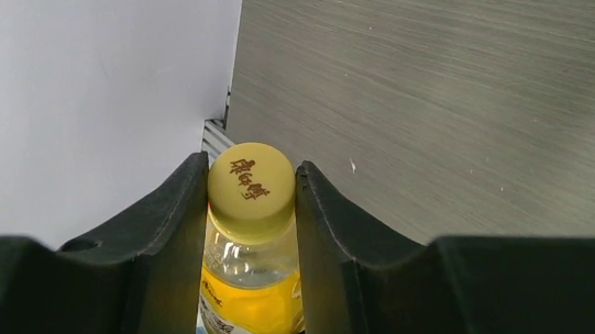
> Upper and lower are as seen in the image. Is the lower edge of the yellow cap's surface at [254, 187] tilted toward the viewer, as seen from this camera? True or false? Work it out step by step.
Normal (right, down, forward): [0.09, -0.49, -0.87]
Result: true
